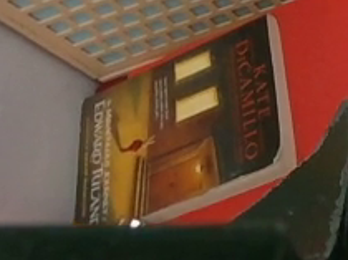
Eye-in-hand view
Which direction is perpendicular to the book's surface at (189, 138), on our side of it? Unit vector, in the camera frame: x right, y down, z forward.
x=-0.66, y=-0.31, z=-0.68

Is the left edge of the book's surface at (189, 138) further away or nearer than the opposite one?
Further away.

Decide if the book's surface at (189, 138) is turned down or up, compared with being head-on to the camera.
Up.

